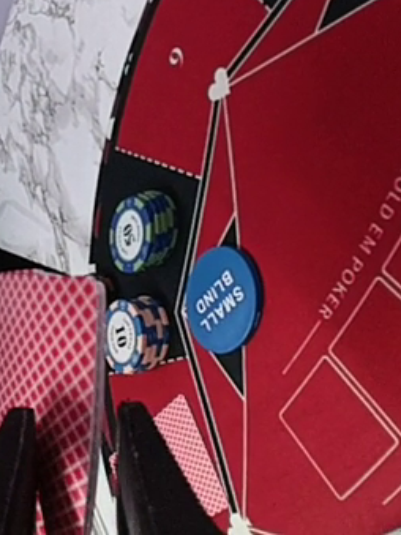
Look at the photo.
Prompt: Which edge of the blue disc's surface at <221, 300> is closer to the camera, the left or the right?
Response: Right

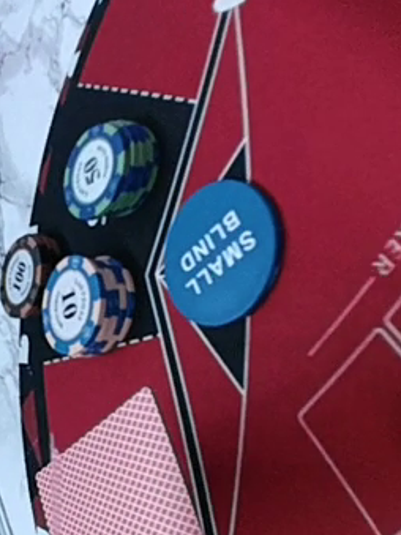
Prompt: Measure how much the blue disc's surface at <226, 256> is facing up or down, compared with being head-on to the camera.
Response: 13° up

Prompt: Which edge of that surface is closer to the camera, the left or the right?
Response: Right

